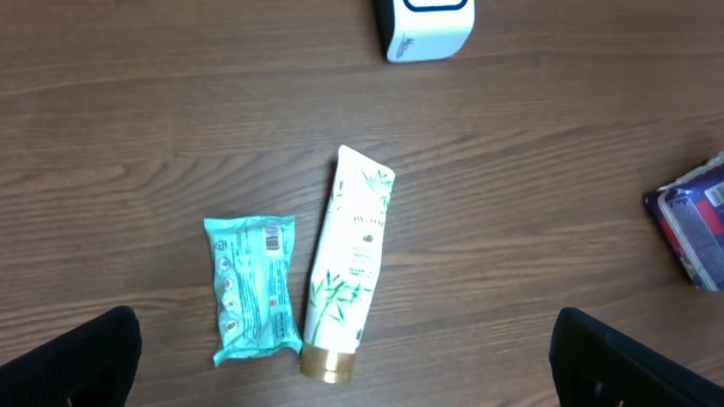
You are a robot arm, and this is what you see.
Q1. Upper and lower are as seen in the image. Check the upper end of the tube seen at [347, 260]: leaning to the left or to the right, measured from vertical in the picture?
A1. right

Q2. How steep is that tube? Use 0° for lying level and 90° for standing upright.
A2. 2 degrees

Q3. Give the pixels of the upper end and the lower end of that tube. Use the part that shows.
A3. [370, 150] and [322, 381]

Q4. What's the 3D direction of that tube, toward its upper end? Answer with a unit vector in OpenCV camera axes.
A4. (0.19, -0.95, 0.23)

